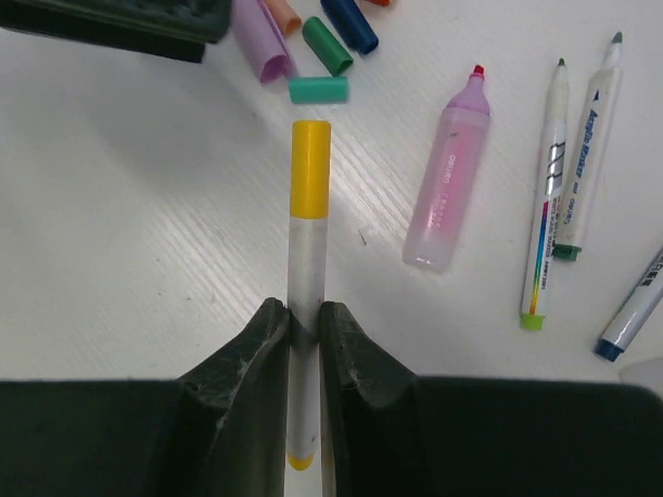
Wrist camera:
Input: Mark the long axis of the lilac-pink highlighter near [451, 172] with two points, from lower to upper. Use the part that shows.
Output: [425, 267] and [479, 65]
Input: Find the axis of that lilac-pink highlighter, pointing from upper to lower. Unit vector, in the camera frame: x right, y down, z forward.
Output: [-0.25, 0.97, 0.02]
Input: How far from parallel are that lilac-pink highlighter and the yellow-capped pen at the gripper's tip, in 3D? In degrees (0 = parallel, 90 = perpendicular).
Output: 14°
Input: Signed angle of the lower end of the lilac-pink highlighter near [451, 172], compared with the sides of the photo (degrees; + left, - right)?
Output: 15
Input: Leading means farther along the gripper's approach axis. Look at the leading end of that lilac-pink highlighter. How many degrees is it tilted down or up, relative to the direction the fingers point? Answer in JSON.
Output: {"direction": "up", "degrees": 43}
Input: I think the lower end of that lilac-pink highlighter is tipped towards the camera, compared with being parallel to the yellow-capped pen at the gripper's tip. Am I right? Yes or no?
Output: yes
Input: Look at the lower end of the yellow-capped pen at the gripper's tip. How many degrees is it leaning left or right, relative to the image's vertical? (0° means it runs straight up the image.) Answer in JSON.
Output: {"direction": "left", "degrees": 2}
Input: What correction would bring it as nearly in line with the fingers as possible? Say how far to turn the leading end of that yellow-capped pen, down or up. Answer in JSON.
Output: {"turn": "down", "degrees": 49}
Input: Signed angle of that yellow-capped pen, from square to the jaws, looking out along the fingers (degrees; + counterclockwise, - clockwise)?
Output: -2
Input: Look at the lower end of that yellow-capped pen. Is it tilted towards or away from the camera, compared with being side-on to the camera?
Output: away
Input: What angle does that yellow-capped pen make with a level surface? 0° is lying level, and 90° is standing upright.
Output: 9°
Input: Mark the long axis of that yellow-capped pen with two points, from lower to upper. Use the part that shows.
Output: [301, 470] and [311, 120]
